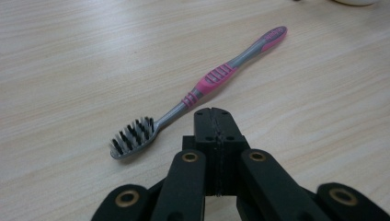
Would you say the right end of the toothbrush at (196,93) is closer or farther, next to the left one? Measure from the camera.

Farther.

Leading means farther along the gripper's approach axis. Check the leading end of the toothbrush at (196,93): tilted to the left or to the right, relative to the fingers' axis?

Right.

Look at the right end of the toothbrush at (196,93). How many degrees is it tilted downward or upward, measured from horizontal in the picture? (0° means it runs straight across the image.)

Up by 37 degrees.

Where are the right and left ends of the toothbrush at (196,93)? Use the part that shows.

(285,26) and (112,157)

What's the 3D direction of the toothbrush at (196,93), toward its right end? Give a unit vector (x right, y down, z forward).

(0.73, -0.58, 0.35)

